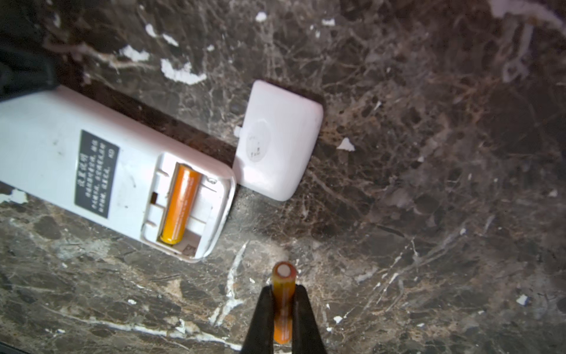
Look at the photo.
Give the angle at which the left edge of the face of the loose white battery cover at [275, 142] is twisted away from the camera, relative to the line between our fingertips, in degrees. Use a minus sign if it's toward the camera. 7
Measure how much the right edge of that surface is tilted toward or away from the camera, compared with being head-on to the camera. toward by 8 deg
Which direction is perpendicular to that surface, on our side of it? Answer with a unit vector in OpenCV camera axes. [-0.10, 0.28, -0.96]
